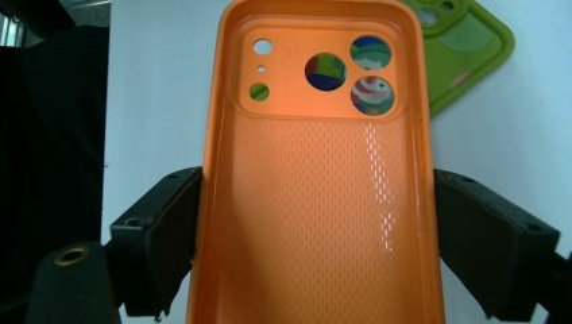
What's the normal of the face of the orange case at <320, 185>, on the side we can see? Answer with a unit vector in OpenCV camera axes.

[0.00, -0.29, -0.96]

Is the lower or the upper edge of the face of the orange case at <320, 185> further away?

the upper edge

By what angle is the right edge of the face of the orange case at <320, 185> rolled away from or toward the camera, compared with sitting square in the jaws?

0°

